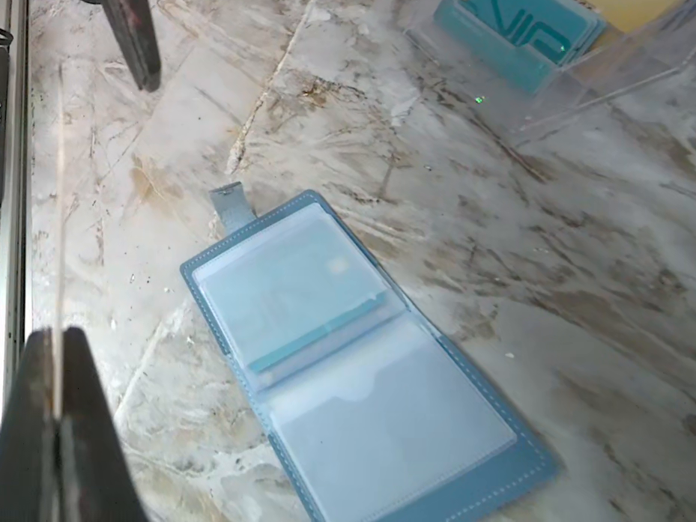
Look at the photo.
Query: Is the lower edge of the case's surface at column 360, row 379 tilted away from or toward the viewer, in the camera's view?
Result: toward
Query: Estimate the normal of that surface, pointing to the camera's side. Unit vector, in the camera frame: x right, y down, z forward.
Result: [0.00, -0.41, -0.91]
